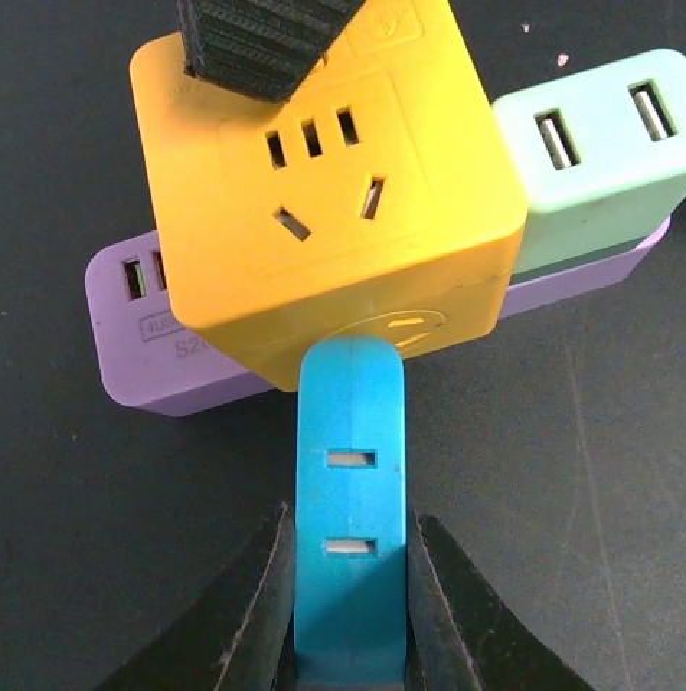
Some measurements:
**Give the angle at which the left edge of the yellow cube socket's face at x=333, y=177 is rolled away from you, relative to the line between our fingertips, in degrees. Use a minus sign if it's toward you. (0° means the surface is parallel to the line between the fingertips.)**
7

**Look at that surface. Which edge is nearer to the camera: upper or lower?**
the lower edge

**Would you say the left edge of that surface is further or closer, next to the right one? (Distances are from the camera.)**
further

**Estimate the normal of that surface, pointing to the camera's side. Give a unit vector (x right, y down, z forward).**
(-0.14, -0.21, -0.97)

